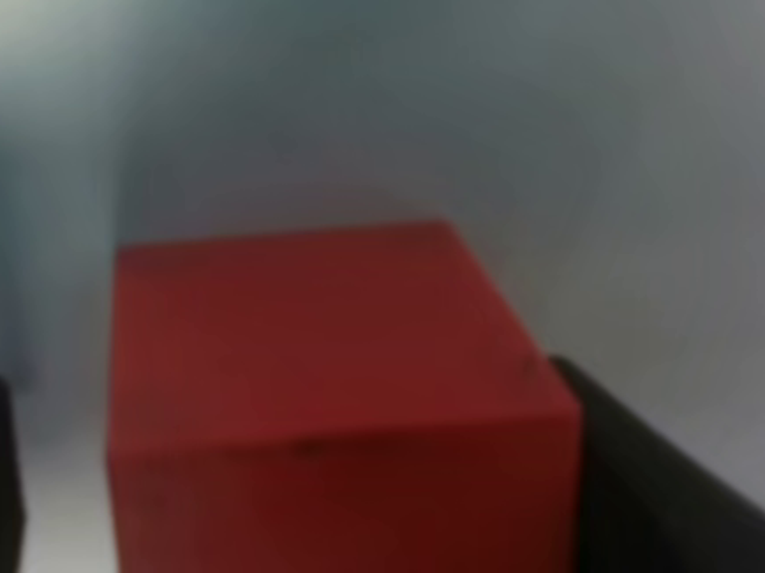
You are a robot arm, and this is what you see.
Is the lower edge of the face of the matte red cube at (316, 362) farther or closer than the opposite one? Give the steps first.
Normal (right, down, forward): [0.00, -0.89, -0.45]
Result: Closer
